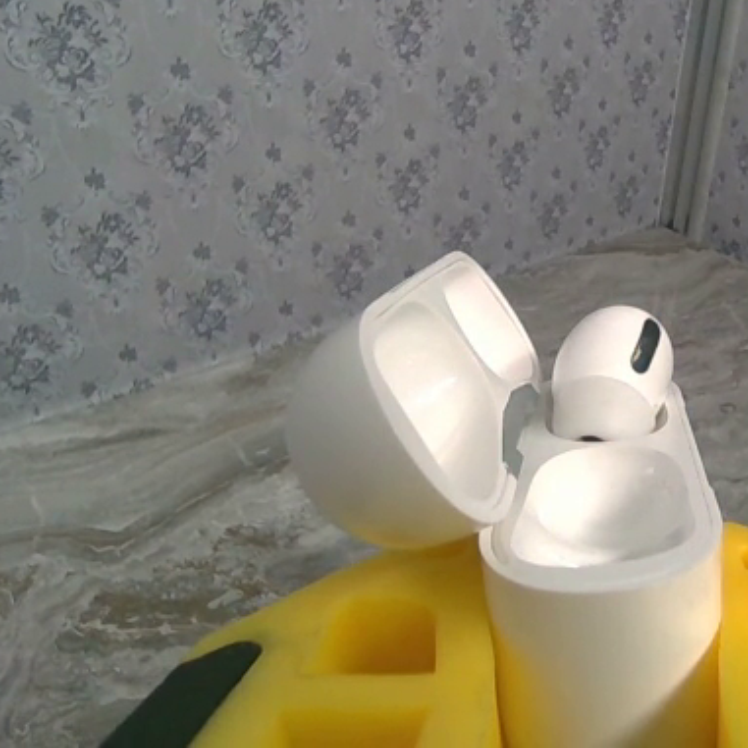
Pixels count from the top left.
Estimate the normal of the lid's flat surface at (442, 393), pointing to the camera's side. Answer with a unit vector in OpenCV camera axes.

(0.64, -0.53, -0.56)

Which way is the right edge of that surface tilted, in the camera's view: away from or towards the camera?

away

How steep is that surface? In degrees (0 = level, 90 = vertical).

42°

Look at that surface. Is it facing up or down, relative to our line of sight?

up

